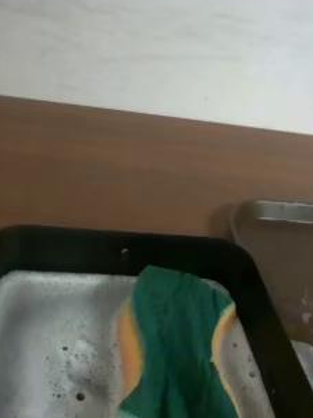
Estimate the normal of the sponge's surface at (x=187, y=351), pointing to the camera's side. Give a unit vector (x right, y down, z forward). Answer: x=0.07, y=-0.81, z=-0.58
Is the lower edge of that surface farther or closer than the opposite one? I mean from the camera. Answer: Closer.
